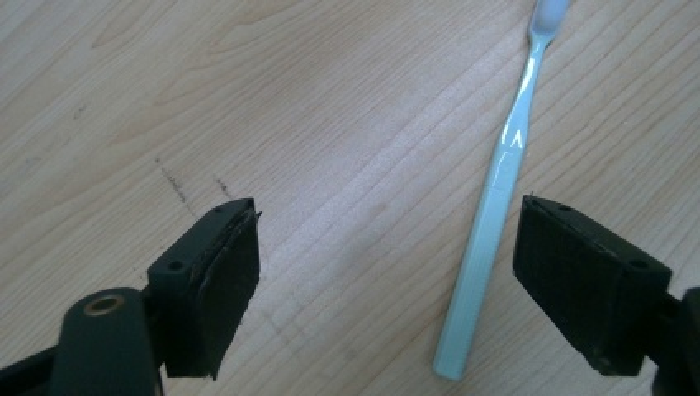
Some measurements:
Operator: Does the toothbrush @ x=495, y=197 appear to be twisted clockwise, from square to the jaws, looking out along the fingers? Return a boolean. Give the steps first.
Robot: Ends: upper x=550, y=0; lower x=445, y=376
Axis, lower to upper (right, down, forward): [0.30, -0.95, 0.08]
Fingers: [0.00, -0.30, 0.95]
Result: true
